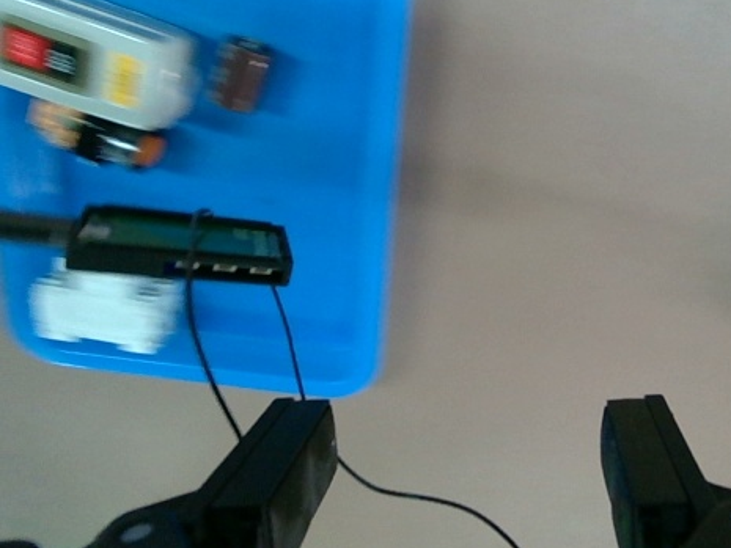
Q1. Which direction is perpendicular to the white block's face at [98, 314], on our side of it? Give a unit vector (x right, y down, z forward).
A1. (-0.19, 0.40, -0.90)

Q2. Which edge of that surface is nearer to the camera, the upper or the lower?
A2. The upper edge.

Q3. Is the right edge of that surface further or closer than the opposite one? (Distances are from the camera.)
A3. Closer.

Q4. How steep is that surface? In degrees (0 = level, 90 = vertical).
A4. 4 degrees.

